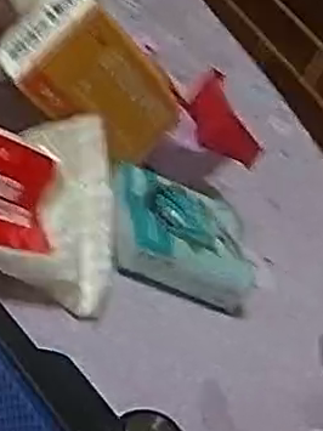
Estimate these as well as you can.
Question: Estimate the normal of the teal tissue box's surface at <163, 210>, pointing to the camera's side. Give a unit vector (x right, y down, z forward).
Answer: (0.56, -0.68, -0.48)

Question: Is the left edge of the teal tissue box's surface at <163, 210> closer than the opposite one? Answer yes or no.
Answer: Yes

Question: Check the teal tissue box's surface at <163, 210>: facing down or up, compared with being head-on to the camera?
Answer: Up

